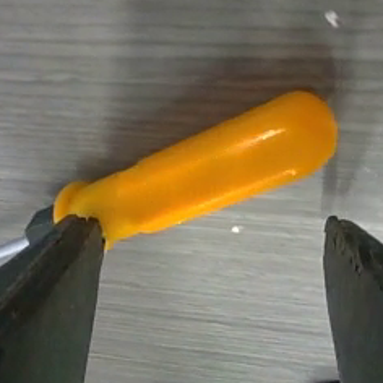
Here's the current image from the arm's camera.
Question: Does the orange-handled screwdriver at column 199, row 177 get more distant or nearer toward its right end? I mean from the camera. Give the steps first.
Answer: Ends: right column 336, row 124; left column 58, row 231
Axis, left to right (right, down, forward): [0.77, -0.29, -0.56]
Result: nearer

